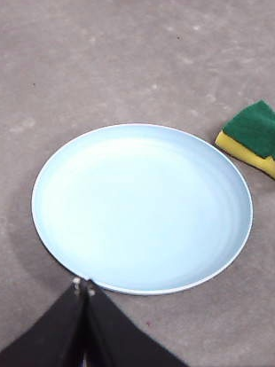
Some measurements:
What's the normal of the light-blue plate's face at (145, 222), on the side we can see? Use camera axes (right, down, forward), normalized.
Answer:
[0.06, -0.65, -0.76]
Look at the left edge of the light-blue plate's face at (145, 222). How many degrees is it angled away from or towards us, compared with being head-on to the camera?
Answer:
towards us by 5 deg
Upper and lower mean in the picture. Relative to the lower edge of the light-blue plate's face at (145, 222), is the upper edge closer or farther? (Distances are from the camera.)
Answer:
farther
